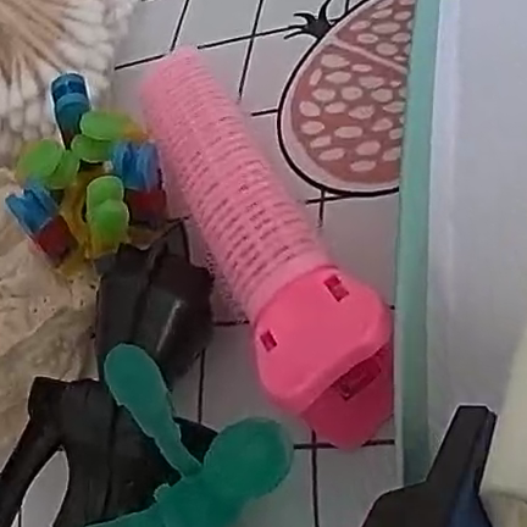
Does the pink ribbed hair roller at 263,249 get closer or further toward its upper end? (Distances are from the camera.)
further
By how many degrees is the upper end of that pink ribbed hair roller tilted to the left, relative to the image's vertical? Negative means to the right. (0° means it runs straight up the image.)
29
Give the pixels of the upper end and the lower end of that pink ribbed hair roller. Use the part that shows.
164,55 and 378,435
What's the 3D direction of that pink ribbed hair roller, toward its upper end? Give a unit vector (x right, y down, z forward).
[-0.40, -0.69, 0.61]
